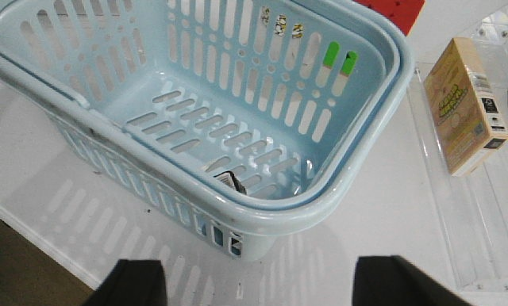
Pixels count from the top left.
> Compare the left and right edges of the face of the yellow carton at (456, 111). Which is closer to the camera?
Right
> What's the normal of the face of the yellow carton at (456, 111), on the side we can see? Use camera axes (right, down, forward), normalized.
[-0.99, -0.06, -0.10]
